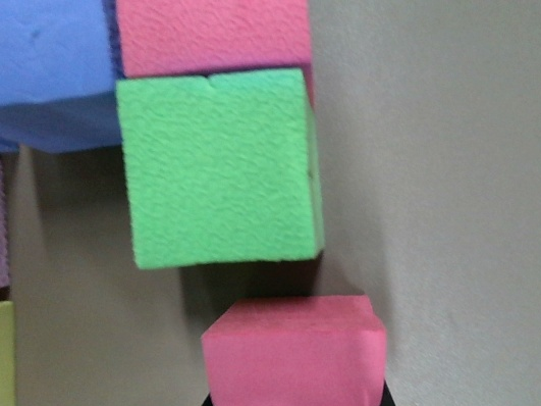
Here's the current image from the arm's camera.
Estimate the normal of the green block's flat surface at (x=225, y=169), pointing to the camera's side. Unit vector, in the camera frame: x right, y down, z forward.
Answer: (-0.12, -0.05, -0.99)
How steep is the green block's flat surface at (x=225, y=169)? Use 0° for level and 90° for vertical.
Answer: 1 deg.
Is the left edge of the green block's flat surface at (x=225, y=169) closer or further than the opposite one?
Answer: Further.
